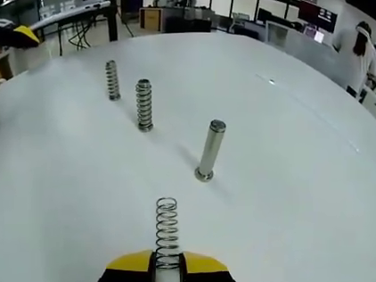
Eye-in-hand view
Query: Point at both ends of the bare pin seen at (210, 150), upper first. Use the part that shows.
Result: (219, 120) and (201, 180)
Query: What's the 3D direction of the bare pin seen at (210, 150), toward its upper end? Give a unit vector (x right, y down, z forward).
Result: x=0.12, y=-0.73, z=-0.67
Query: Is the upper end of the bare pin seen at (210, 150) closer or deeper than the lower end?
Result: closer
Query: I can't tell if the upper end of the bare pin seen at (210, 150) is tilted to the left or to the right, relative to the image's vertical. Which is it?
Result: right
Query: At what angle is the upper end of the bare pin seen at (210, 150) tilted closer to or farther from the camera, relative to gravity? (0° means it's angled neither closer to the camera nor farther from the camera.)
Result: closer by 1 deg
